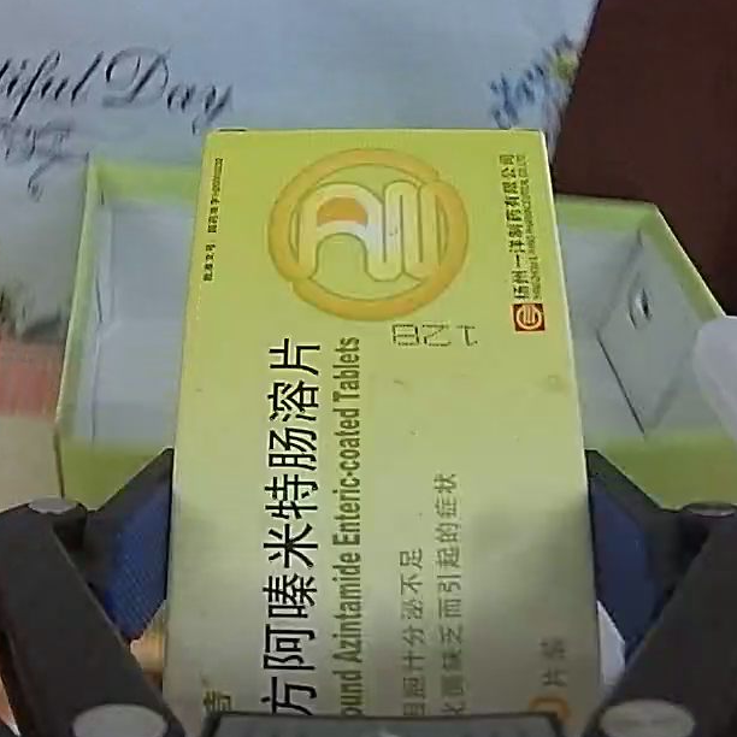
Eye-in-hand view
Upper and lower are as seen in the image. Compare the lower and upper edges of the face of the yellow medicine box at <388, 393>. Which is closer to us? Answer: the lower edge
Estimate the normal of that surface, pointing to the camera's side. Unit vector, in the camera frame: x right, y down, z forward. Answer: [-0.01, -0.33, -0.94]
